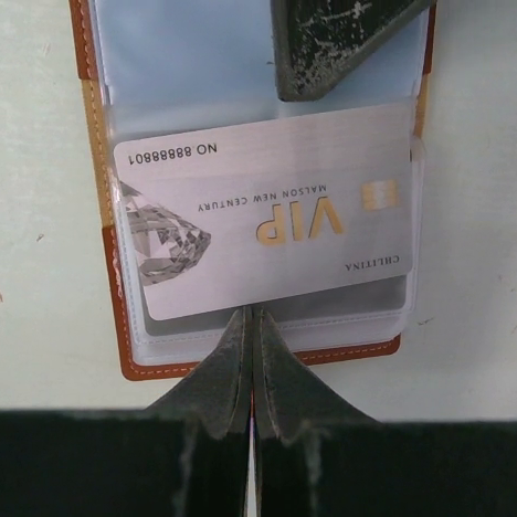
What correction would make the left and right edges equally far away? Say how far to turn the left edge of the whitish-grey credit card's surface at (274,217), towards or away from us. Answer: turn it 13 deg away from us
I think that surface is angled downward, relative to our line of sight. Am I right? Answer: yes
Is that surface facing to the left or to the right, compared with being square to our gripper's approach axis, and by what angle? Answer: 13 deg right
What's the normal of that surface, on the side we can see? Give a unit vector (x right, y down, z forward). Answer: (0.19, 0.26, -0.95)
